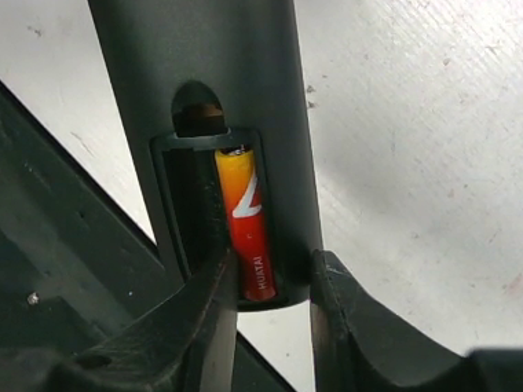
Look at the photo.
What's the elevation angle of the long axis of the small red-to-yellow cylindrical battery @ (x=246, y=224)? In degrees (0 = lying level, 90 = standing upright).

15°

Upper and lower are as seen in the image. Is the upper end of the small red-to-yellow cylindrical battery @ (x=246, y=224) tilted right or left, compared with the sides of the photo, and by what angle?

Left by 12°

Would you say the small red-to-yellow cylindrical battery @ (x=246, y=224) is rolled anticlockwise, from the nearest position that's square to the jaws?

Yes

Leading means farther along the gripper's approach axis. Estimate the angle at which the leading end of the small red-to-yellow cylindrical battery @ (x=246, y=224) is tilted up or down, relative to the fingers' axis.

Up by 65°

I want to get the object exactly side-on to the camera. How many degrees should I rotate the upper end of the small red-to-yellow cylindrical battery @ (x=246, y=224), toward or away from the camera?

Turn it away from the camera by 28°

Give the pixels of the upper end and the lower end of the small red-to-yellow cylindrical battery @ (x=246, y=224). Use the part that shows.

(x=230, y=148) and (x=263, y=300)

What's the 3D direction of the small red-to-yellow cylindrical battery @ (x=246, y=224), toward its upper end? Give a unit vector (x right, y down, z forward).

x=-0.17, y=-0.89, z=-0.42

